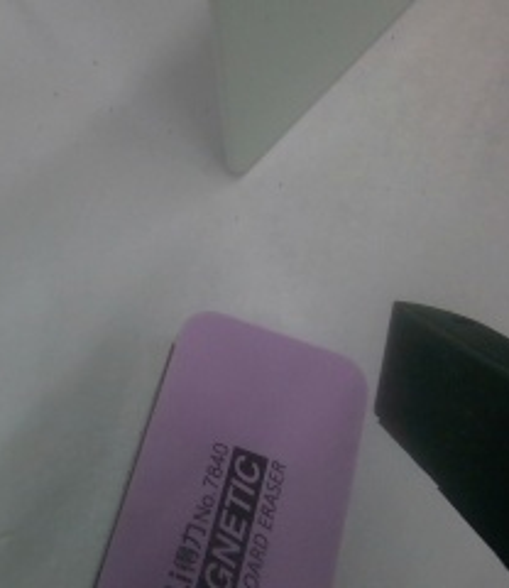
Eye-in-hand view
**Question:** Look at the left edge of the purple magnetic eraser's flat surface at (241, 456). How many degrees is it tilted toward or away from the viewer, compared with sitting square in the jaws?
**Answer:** 1 degree toward the viewer

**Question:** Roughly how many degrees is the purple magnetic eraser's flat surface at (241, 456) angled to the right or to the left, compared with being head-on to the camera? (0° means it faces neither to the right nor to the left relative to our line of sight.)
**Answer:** 15 degrees to the right

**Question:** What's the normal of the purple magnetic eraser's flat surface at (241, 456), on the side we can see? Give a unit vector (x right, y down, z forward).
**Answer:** x=0.28, y=-0.34, z=-0.90

